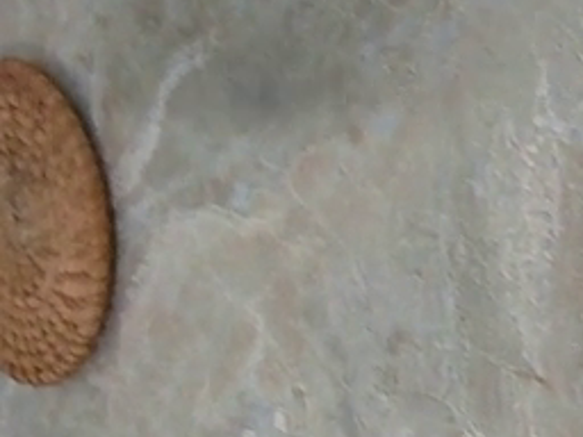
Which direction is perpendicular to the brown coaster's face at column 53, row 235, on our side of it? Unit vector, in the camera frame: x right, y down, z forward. [-0.83, 0.07, -0.56]
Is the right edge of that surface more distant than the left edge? No.
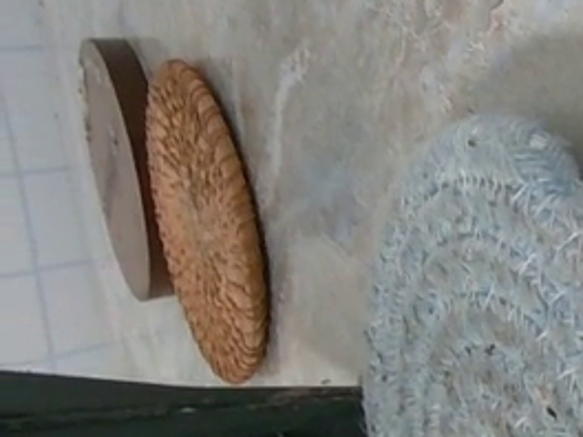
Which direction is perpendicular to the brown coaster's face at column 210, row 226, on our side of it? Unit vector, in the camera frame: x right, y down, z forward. [-0.94, 0.17, -0.29]
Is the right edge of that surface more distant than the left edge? No.
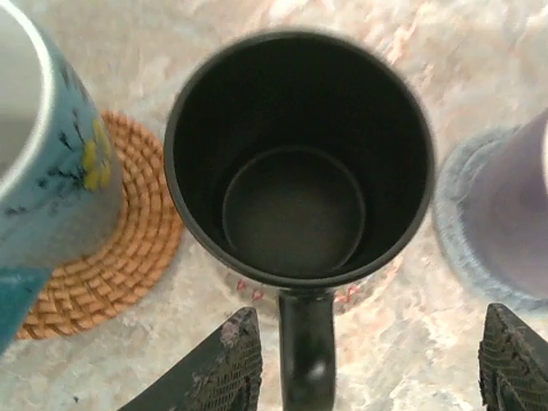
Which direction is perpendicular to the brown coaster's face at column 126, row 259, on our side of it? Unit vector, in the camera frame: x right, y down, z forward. [-0.01, -0.26, -0.97]
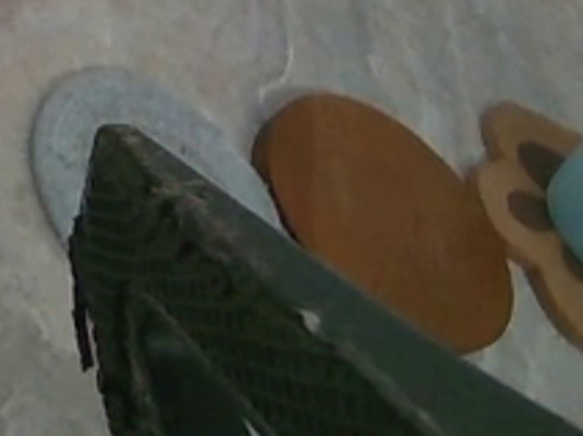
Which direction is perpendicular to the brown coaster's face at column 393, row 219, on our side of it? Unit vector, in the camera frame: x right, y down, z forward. [0.62, -0.44, -0.65]
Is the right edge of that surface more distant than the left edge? Yes.
